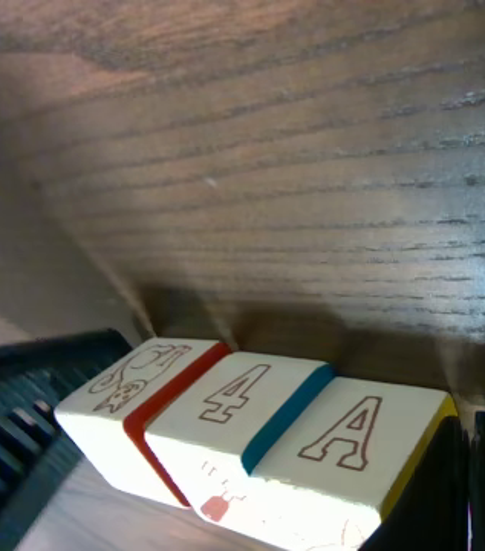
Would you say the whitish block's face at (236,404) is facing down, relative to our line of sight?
No

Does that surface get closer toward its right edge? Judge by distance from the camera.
Yes

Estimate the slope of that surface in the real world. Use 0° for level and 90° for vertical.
89°

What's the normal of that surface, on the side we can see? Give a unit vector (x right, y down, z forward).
[-0.36, -0.87, -0.33]

